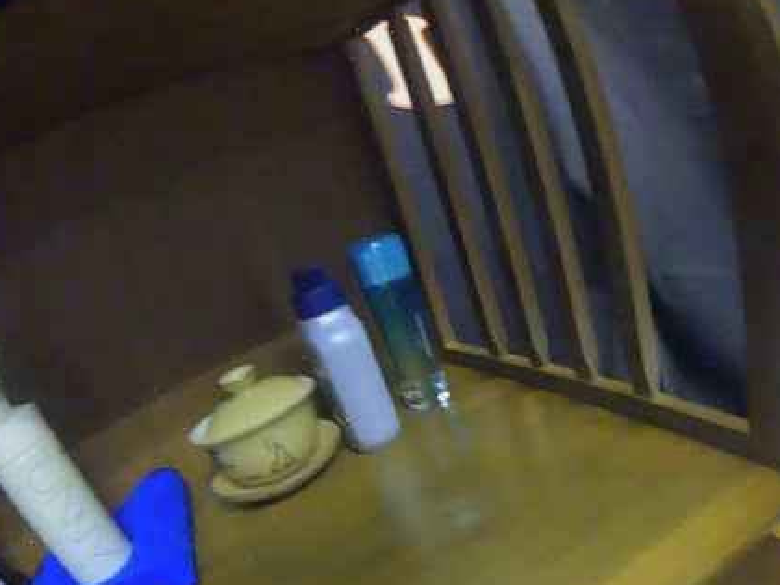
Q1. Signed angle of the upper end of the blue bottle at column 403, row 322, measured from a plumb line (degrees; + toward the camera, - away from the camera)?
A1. 1

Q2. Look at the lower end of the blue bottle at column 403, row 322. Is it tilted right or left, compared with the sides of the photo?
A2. Right

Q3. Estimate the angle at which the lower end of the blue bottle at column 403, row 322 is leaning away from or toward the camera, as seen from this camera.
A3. Away from the camera by 14°

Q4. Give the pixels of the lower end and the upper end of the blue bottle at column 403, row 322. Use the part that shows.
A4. column 432, row 408 and column 375, row 237

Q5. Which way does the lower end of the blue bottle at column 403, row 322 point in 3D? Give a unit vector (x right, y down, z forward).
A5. (0.28, 0.94, 0.17)

